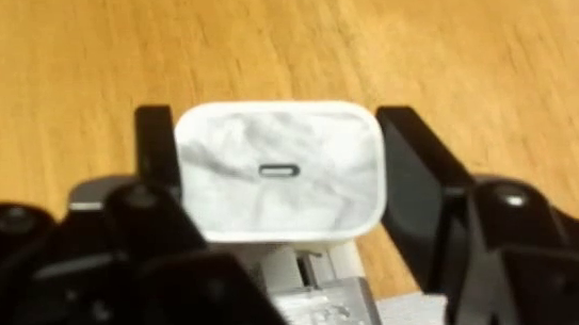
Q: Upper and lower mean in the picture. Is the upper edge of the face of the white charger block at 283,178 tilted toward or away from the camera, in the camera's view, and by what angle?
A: 12 deg away
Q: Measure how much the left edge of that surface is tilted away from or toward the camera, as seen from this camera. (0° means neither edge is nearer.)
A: 6 deg toward
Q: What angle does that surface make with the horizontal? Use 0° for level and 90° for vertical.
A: 13 deg
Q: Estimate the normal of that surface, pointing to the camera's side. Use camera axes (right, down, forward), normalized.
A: x=0.11, y=-0.22, z=-0.97
